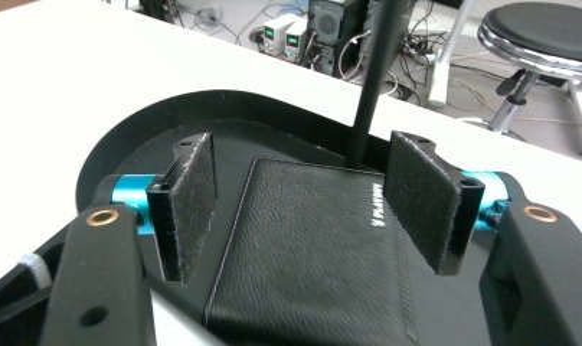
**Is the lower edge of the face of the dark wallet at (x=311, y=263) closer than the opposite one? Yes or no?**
Yes.

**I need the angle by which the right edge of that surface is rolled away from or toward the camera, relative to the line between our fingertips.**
1 deg away.

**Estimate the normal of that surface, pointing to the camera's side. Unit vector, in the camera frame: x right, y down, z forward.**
[0.05, -0.68, -0.73]

